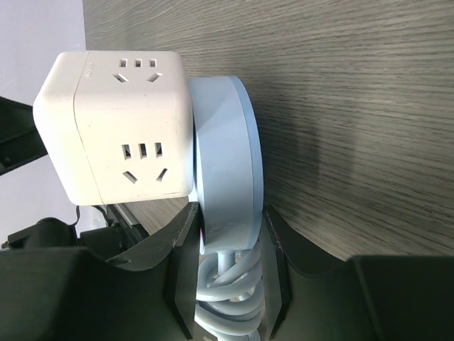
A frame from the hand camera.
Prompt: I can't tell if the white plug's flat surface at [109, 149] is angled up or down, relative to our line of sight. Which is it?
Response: down

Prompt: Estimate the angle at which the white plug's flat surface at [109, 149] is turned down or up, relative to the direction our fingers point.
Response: up by 10 degrees

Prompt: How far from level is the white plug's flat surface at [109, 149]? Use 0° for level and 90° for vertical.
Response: 69 degrees

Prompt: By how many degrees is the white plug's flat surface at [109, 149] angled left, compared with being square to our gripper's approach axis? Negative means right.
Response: -11

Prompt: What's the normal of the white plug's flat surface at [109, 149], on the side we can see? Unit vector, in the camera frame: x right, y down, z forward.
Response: x=0.16, y=0.62, z=-0.77

